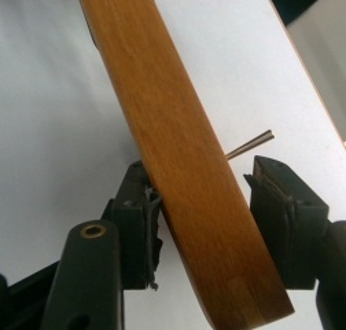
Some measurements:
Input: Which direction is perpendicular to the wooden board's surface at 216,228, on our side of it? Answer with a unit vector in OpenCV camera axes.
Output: x=-0.01, y=-0.28, z=-0.96
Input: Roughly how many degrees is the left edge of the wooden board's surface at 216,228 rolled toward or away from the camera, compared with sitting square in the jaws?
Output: 0 degrees
